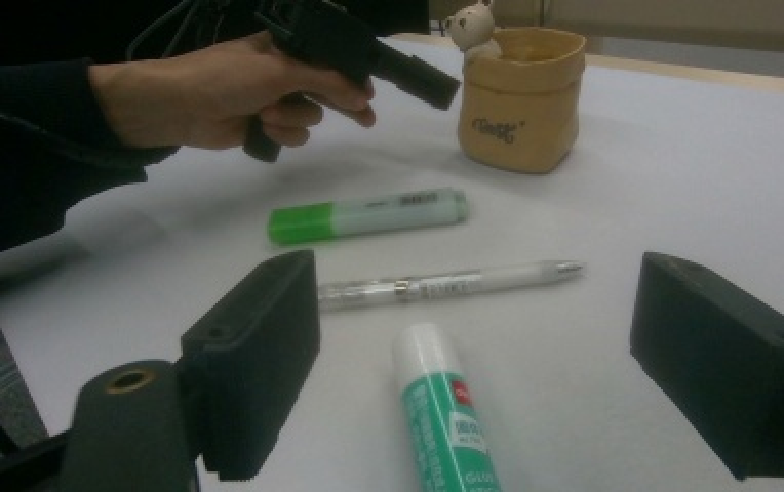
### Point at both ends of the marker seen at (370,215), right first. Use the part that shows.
(466,203) and (268,228)

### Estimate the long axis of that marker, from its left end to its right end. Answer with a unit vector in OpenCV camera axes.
(0.99, -0.12, -0.06)

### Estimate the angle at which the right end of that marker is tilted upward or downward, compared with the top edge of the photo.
7° upward

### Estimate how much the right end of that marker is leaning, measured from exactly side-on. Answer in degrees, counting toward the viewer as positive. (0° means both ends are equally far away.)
6

